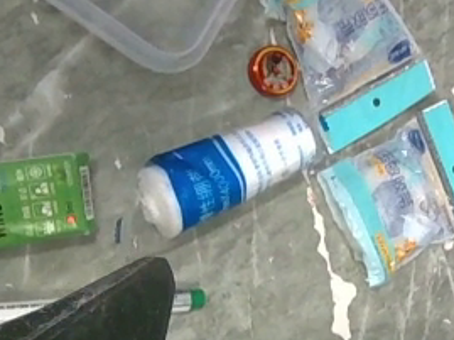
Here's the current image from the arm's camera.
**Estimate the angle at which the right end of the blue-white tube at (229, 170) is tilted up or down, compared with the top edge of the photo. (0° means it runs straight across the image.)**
25 degrees up.

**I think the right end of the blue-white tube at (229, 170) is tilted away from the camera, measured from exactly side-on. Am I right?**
Yes.

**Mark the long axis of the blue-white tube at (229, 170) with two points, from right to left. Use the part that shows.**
(312, 131) and (142, 211)

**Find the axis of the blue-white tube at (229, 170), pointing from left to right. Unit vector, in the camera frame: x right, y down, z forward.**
(0.84, -0.41, 0.37)

